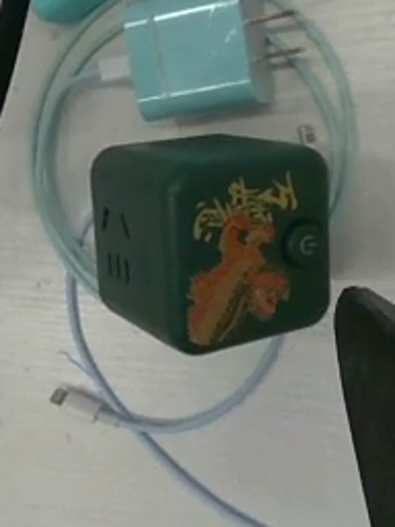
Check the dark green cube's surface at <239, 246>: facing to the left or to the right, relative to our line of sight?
Right

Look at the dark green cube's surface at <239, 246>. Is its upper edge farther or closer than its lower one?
Closer

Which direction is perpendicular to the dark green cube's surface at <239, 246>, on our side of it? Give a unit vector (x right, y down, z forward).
[0.37, 0.17, -0.91]

